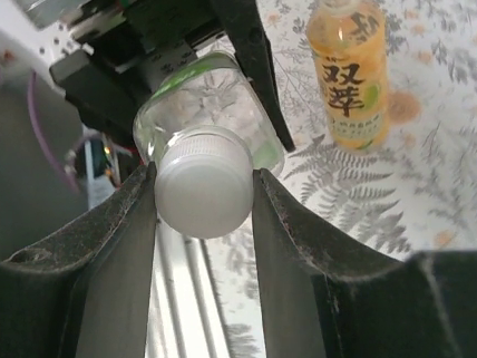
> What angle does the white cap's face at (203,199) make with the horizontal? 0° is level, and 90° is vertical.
60°
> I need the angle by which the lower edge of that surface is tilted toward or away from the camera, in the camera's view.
away by 32°
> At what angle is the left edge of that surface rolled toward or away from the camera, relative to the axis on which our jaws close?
0°
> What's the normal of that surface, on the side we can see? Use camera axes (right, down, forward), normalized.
[0.05, 0.50, -0.87]
